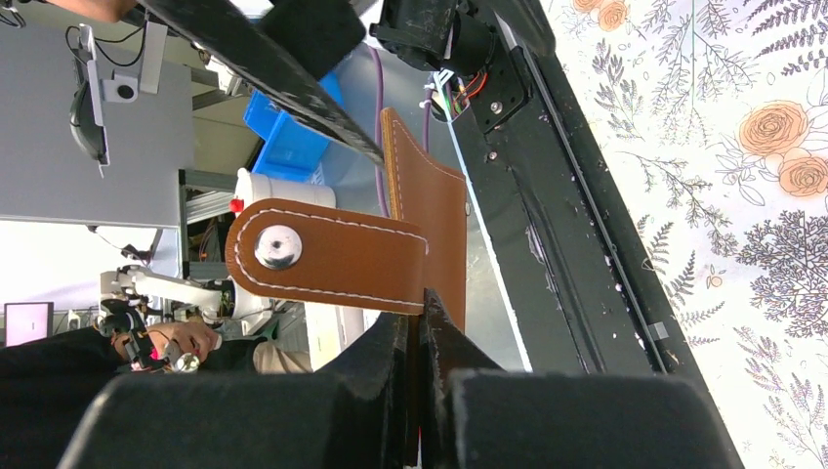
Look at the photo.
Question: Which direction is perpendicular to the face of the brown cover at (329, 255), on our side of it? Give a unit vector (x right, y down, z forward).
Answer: x=0.44, y=-0.03, z=-0.90

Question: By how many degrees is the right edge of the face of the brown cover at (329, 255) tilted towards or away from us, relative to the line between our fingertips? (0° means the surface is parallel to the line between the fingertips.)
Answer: Away from us by 27°

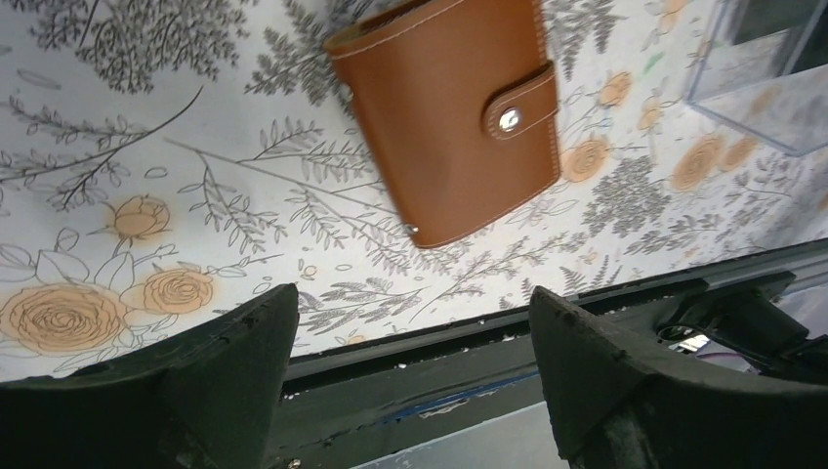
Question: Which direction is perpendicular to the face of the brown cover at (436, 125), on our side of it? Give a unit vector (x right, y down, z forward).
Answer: x=0.32, y=0.62, z=-0.72

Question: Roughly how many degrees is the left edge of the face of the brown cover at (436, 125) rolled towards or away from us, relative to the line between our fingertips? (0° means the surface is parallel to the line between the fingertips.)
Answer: Towards us by 19°

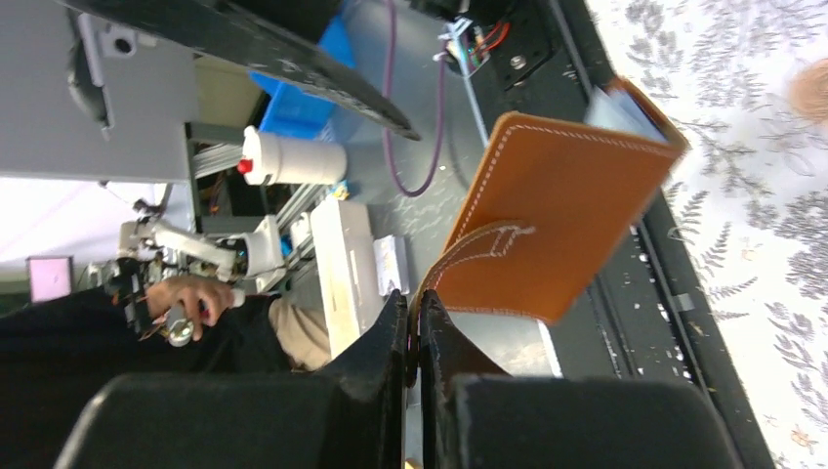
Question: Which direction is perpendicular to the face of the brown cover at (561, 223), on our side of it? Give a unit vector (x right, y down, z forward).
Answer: x=0.15, y=0.55, z=-0.82

